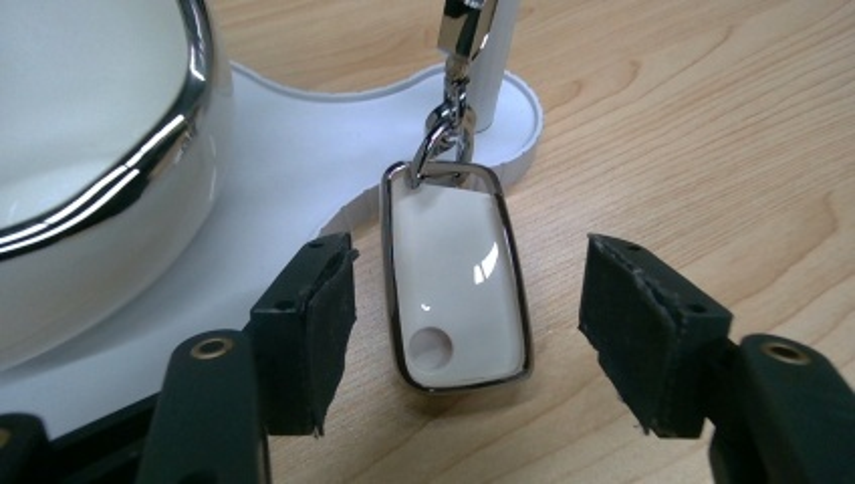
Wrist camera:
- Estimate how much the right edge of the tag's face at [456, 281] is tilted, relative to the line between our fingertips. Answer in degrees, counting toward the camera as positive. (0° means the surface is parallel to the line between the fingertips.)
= 1
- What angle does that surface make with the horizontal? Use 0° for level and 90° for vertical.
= 19°
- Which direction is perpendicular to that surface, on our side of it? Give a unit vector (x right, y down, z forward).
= (-0.01, -0.19, -0.98)
